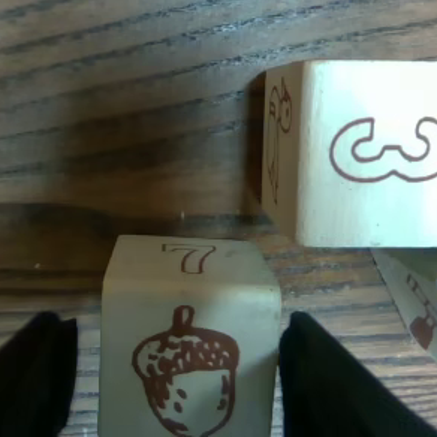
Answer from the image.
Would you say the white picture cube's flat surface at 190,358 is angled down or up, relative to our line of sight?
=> down
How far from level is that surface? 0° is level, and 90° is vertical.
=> 2°
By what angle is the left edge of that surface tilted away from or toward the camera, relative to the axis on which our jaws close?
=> 0°
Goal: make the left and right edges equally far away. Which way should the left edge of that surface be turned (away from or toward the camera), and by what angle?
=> turn it 3° away from the camera
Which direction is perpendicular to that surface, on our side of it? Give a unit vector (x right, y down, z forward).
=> [0.11, 0.21, -0.97]
